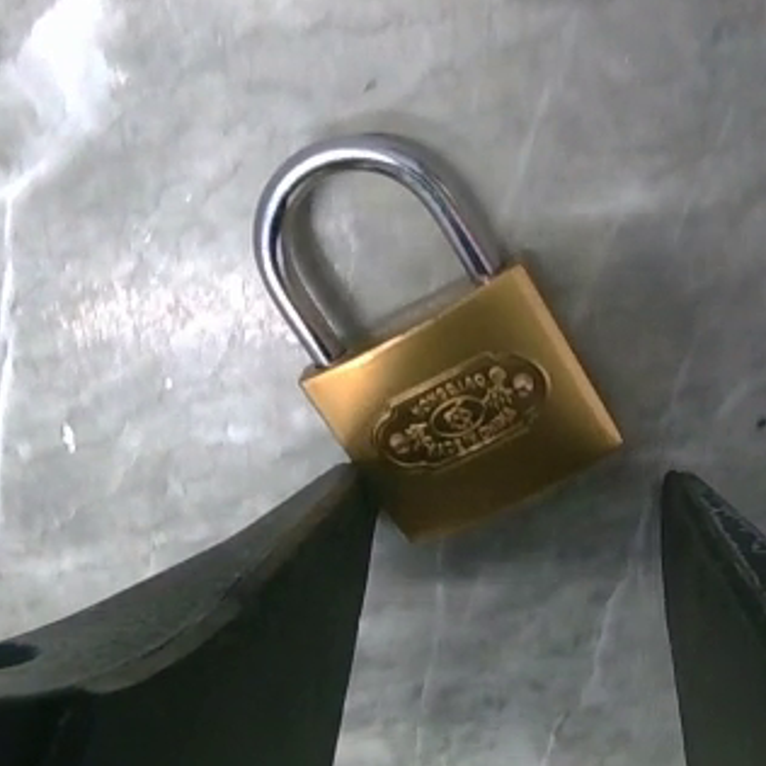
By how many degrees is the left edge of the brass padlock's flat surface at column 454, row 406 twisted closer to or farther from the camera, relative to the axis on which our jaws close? 0 degrees
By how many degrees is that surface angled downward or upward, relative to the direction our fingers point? up by 28 degrees
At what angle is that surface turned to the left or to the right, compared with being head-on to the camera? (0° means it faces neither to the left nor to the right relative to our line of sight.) left by 7 degrees
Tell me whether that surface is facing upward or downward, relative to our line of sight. down
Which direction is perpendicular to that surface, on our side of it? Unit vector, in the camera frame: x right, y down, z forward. [-0.18, 0.39, -0.91]
